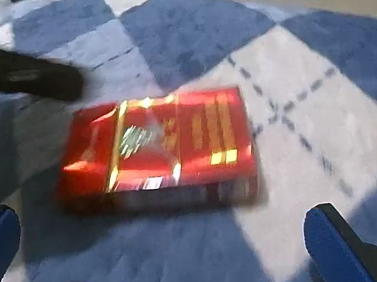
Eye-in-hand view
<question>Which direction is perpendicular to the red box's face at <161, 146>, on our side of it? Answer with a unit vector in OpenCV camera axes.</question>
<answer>x=-0.17, y=-0.60, z=-0.78</answer>
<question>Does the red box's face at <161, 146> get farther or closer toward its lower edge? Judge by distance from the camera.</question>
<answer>Closer</answer>
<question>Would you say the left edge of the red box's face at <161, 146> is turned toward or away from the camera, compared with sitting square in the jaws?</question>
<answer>Away from the camera</answer>
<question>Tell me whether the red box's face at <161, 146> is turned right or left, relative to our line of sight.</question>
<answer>Left</answer>
